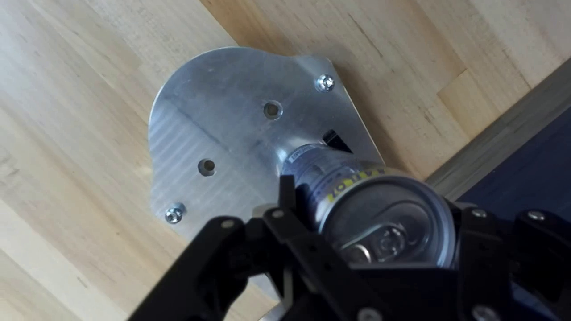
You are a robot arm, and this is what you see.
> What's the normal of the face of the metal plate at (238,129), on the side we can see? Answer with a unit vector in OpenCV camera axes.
(0.07, 0.13, -0.99)
